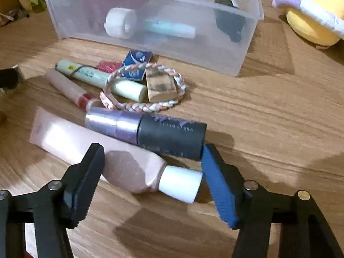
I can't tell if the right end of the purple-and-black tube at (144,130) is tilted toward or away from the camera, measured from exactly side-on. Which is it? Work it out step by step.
Ends: right (204,145); left (85,114)
Axis, left to right (right, down, forward): (0.96, 0.22, -0.17)
Result: Toward the camera.
